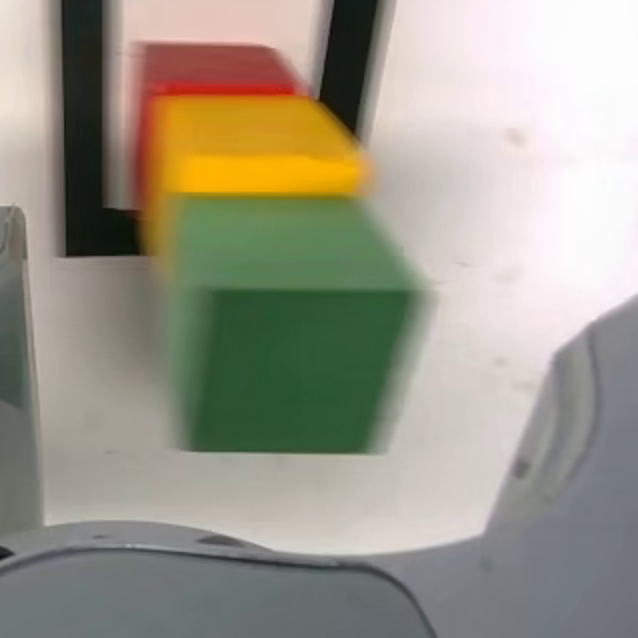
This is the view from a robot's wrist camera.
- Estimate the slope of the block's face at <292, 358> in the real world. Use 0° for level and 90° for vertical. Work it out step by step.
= Normal (right, down, forward): x=0.25, y=0.54, z=-0.80
Up: x=0.28, y=0.56, z=-0.78
Result: 2 degrees
